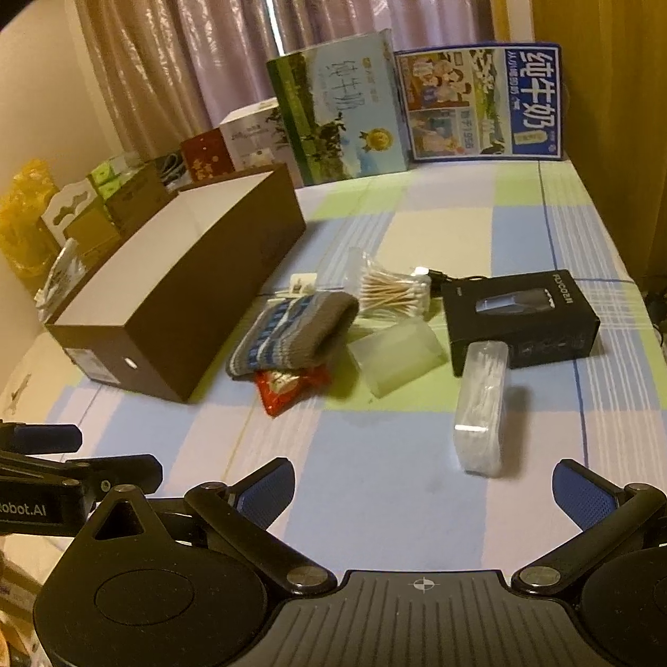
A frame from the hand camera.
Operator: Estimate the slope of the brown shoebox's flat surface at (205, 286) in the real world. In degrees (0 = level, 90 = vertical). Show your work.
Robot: Normal (right, down, forward): [0.89, 0.06, -0.45]
Up: [-0.30, -0.70, -0.65]
Result: 89°
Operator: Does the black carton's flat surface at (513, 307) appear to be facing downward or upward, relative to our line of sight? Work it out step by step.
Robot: Normal (right, down, forward): [-0.30, -0.70, -0.64]
Result: upward
